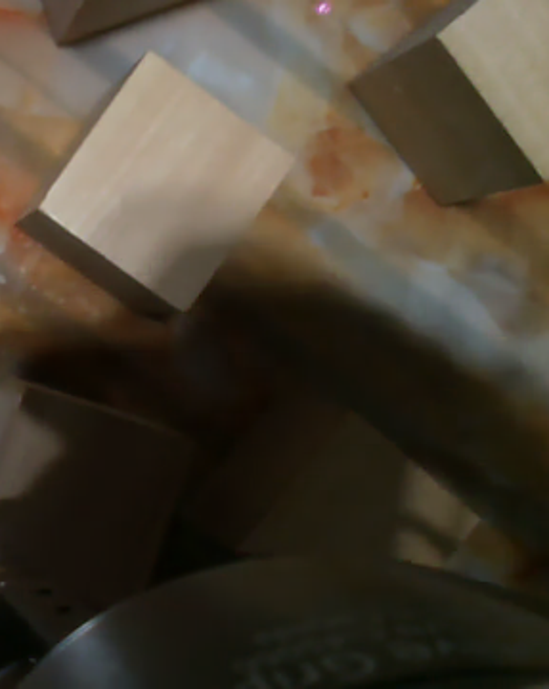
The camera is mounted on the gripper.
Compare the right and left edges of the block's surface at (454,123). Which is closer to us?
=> right
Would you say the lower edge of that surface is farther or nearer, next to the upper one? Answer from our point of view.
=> farther
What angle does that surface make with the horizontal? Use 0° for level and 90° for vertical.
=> 90°
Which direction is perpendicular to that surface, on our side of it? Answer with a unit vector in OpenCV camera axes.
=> x=-0.72, y=0.63, z=-0.30
